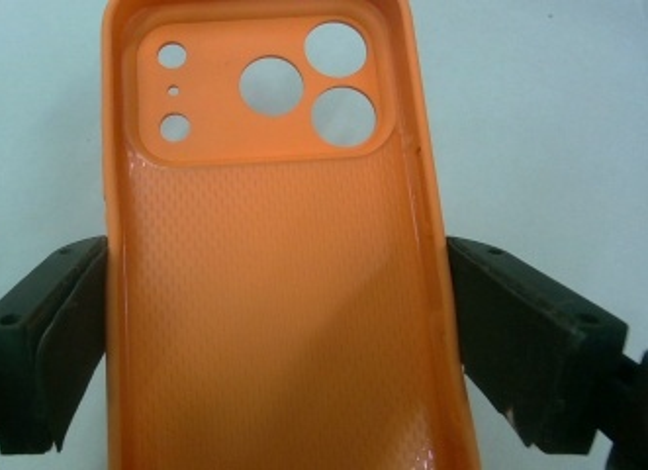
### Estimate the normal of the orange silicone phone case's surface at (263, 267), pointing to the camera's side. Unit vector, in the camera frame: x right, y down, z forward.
x=0.21, y=-0.18, z=-0.96

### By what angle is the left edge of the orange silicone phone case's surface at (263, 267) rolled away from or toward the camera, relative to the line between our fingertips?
0°

